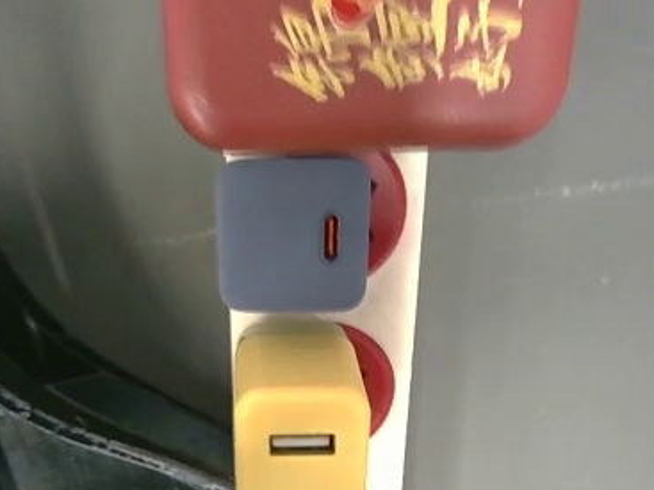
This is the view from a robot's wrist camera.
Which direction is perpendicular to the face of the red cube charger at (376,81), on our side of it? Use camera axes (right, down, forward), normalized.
(-0.03, 0.22, -0.98)
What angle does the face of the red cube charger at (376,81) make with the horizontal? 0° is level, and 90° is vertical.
3°
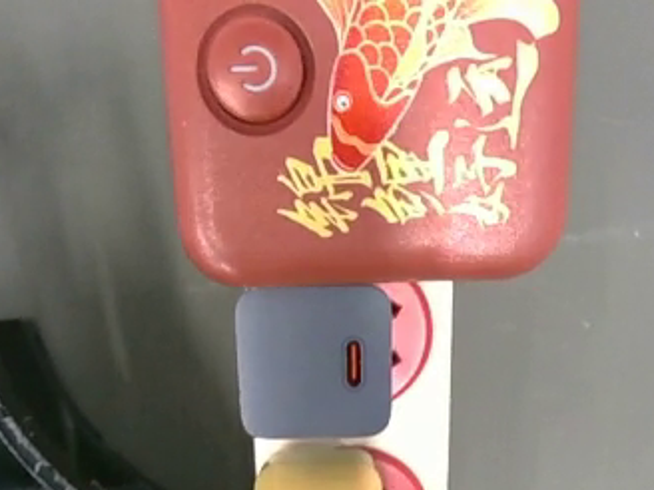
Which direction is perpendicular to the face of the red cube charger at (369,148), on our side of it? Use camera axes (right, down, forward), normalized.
(-0.06, 0.01, -1.00)
